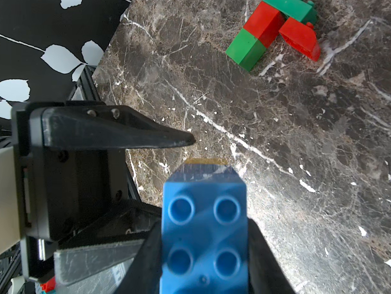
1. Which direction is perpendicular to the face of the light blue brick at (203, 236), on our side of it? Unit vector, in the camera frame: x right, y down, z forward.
(-0.05, -0.01, -1.00)
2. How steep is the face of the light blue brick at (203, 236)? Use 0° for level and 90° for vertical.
36 degrees.
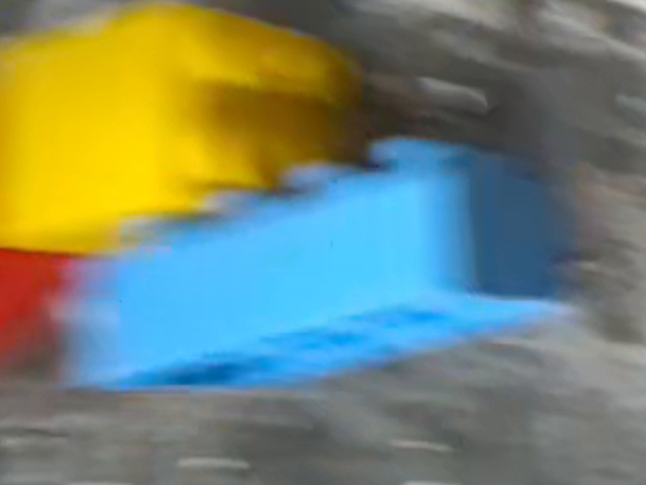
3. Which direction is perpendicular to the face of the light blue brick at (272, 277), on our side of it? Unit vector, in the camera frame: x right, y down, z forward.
(-0.65, -0.08, -0.75)
